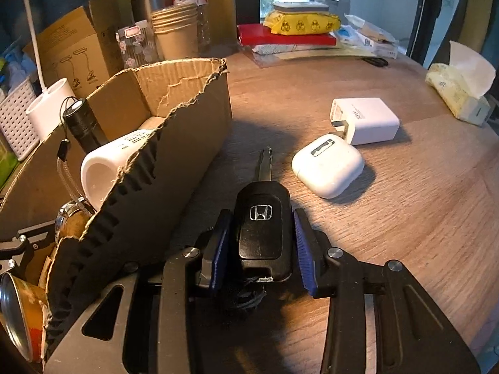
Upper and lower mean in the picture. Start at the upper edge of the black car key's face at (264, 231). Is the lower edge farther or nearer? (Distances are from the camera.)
nearer

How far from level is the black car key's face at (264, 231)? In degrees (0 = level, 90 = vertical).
2 degrees

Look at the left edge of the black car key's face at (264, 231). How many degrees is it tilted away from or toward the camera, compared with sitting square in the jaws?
away from the camera by 2 degrees

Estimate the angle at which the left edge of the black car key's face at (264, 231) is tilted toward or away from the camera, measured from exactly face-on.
away from the camera by 1 degree

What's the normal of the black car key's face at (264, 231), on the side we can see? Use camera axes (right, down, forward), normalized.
[-0.08, -0.58, -0.81]

